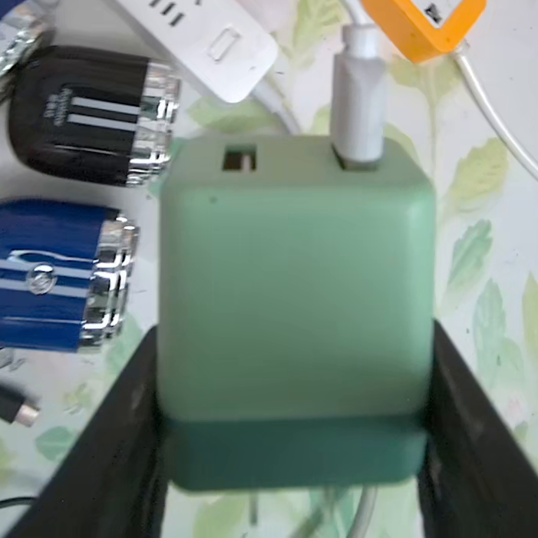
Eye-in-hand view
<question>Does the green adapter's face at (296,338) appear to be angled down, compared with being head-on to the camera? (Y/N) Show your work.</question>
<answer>Normal (right, down, forward): (0.04, 0.40, -0.92)
Result: Y</answer>
